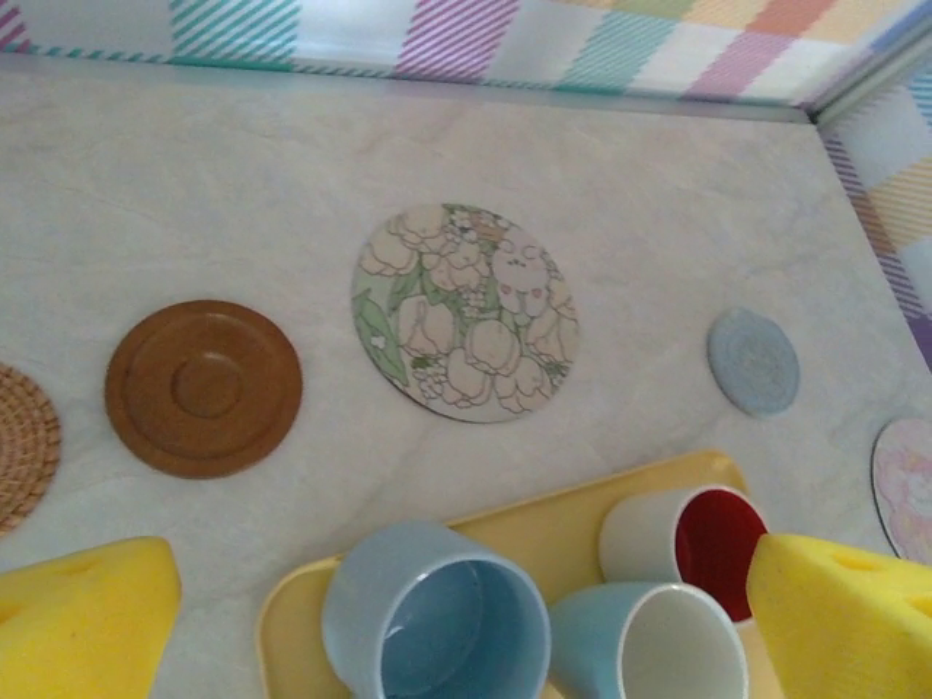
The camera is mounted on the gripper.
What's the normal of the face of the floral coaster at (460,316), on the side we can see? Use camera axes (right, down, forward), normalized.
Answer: (0.38, -0.32, -0.87)
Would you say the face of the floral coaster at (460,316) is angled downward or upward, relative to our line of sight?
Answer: up
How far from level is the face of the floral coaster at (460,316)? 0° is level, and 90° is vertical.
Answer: 1 degree
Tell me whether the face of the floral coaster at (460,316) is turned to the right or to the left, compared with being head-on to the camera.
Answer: right
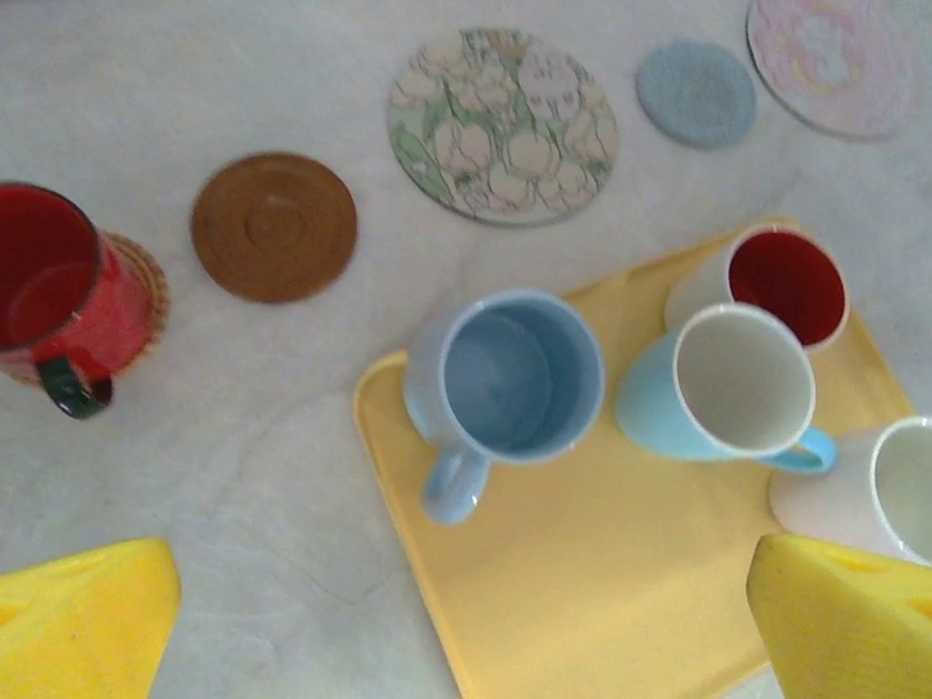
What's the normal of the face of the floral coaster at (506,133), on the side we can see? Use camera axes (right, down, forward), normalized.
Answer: (0.17, -0.27, -0.95)
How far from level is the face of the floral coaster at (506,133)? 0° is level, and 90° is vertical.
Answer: 0 degrees
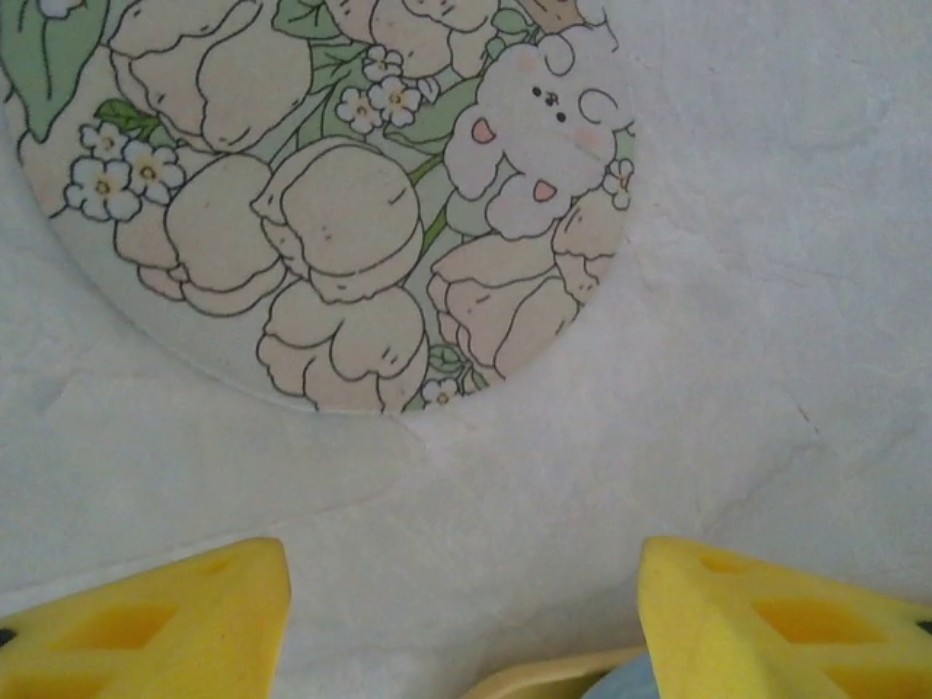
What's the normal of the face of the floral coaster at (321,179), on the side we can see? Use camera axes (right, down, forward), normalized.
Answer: (0.35, 0.03, -0.94)
